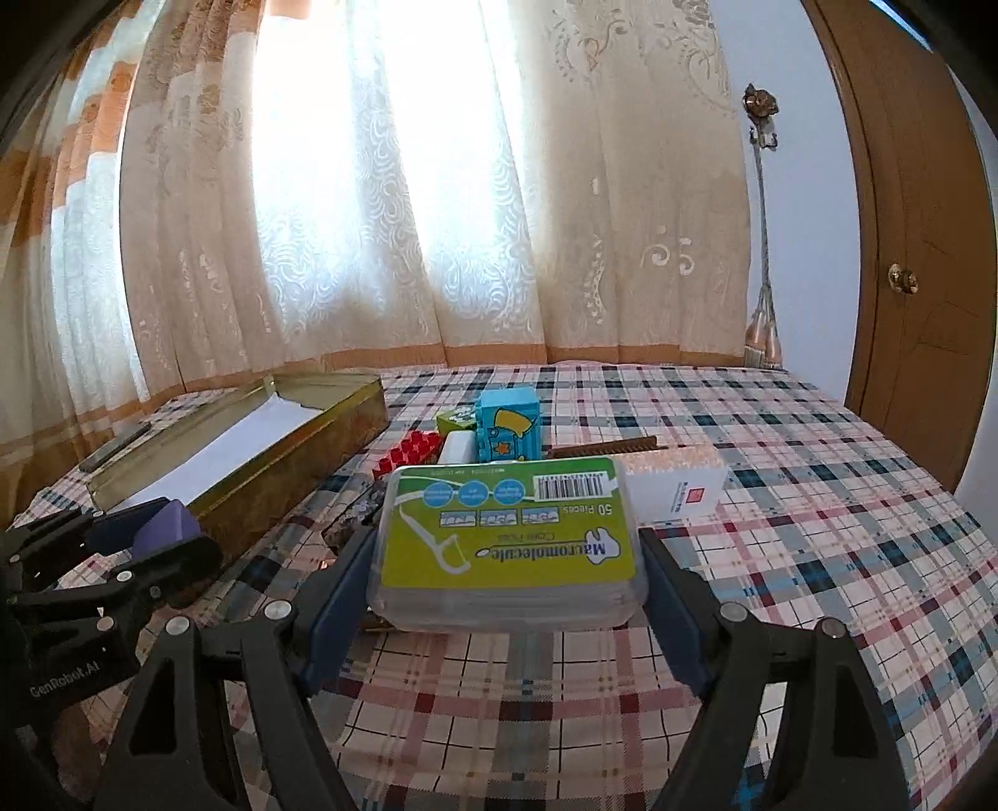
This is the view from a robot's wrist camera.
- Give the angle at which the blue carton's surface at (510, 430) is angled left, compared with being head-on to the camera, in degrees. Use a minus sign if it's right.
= -5
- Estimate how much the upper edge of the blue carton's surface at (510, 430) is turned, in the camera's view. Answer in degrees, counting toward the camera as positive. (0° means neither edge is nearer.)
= 23
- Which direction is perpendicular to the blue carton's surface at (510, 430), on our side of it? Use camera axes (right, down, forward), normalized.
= (0.05, 0.34, -0.94)
